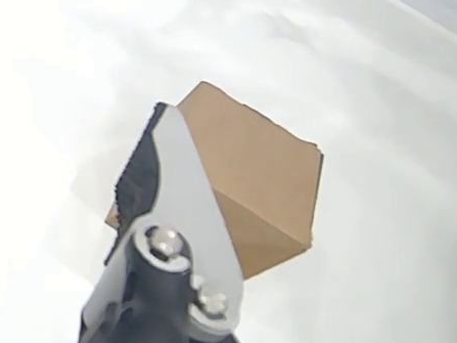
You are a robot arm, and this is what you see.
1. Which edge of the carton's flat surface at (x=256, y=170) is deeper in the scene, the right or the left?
Right
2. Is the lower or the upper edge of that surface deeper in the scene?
Upper
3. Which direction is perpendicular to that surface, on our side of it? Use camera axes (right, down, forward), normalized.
(0.56, -0.49, -0.67)
